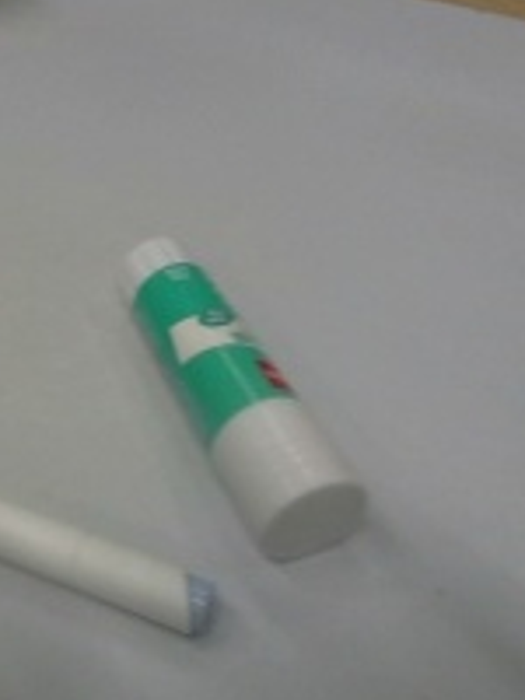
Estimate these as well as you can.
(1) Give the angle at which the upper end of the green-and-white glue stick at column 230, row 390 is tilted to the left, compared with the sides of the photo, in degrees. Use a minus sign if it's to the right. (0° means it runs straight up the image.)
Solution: 32
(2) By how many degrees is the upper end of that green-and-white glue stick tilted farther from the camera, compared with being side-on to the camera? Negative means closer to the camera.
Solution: 40
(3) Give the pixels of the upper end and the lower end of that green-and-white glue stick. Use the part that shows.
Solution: column 140, row 245 and column 327, row 548
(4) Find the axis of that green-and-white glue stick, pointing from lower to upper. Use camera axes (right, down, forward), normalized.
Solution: (-0.44, -0.64, 0.63)
